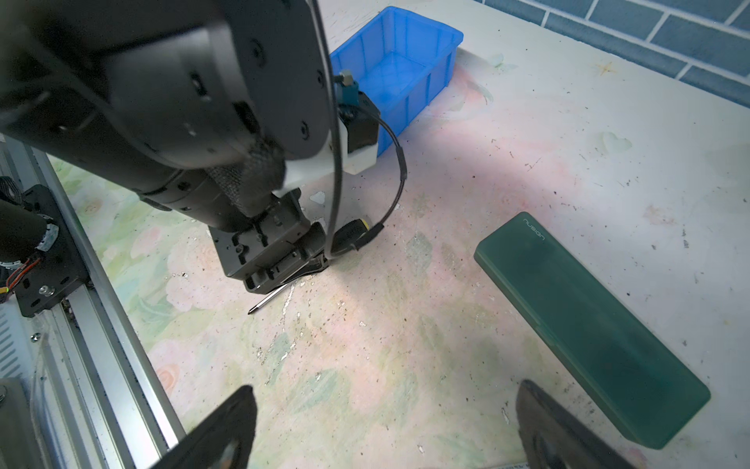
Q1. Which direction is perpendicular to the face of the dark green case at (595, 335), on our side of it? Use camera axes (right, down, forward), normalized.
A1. [-0.14, -0.39, -0.91]

